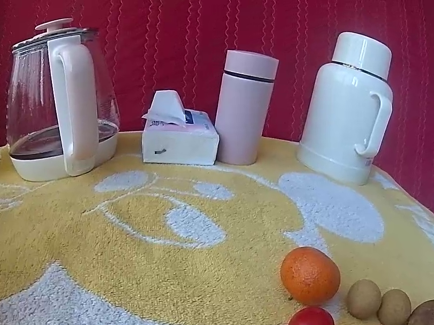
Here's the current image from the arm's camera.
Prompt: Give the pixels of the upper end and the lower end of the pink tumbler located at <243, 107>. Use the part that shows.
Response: <249, 51> and <237, 164>

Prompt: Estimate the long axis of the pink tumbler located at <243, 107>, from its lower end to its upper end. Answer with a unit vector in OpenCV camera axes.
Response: x=0.07, y=-0.92, z=-0.39

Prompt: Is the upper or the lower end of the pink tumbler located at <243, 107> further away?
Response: The lower end.

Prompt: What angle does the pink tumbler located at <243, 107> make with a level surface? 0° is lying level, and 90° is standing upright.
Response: 86 deg.

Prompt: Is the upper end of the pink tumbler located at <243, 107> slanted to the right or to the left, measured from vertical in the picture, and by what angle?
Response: 7 deg to the right.

